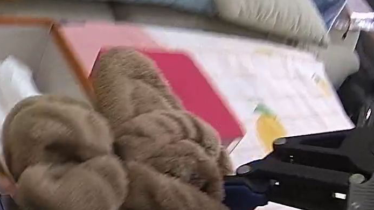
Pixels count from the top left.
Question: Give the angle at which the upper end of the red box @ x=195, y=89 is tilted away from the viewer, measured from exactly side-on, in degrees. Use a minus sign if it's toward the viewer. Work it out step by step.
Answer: Ends: upper x=150, y=41; lower x=238, y=139
Axis, lower to upper (right, down, forward): [-0.63, -0.70, 0.33]
Result: 21

